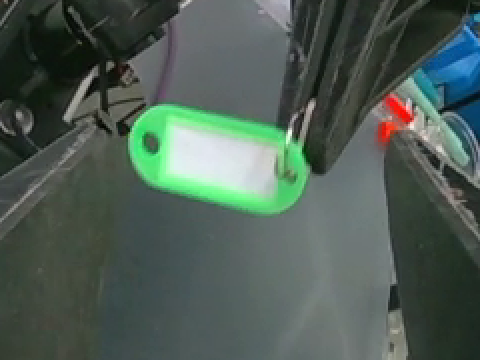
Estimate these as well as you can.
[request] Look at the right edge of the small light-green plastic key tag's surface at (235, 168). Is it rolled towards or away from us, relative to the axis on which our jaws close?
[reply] towards
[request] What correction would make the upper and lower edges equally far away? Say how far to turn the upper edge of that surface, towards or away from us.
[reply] turn it away from us by 8 deg
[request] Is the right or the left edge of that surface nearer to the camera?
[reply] right
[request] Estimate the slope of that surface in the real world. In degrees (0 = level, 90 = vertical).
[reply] 73 deg
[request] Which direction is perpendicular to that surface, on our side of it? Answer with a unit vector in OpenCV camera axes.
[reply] (-0.38, 0.14, -0.92)
